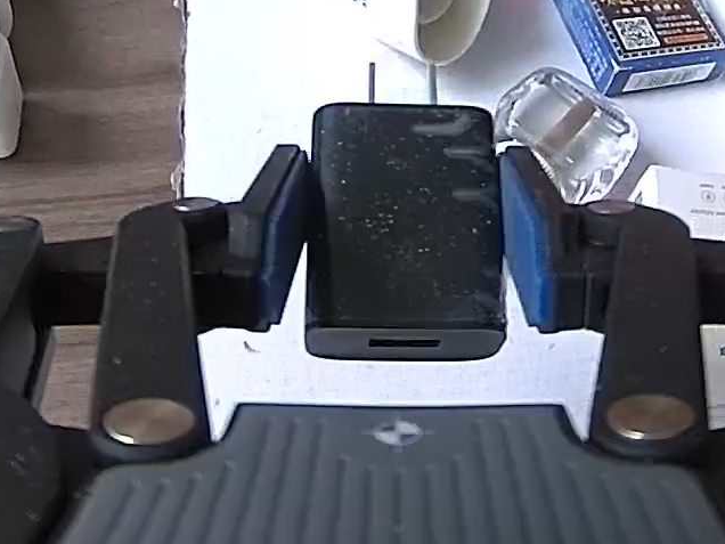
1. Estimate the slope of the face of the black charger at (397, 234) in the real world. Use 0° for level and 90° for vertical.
11 degrees
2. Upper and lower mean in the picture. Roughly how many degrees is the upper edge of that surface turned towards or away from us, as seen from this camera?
23 degrees away
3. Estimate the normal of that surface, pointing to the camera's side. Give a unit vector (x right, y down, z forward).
[-0.04, -0.34, -0.94]
